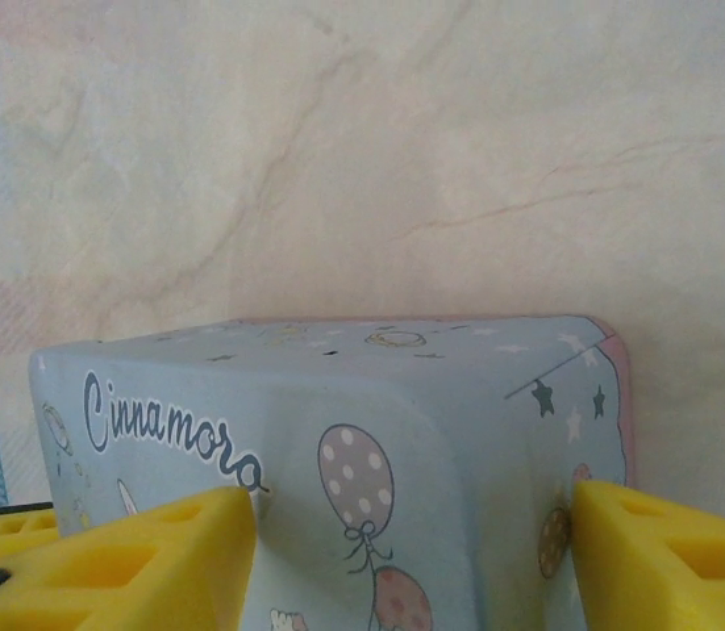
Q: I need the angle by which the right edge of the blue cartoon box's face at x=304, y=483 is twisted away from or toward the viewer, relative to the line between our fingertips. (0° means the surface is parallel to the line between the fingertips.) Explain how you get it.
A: Normal (right, down, forward): x=-0.69, y=0.13, z=-0.72
Line between the fingertips: x=1.00, y=-0.01, z=-0.08
Result: 39° toward
